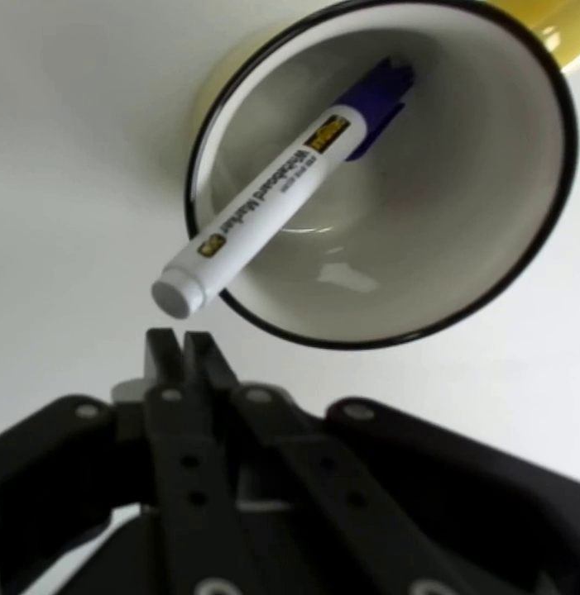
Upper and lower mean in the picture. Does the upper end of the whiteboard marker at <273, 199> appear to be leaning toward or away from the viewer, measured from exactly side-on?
away from the viewer
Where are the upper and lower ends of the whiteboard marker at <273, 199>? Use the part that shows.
<405, 65> and <162, 311>
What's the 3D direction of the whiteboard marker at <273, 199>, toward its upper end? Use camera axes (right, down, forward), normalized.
[0.50, -0.62, 0.61]
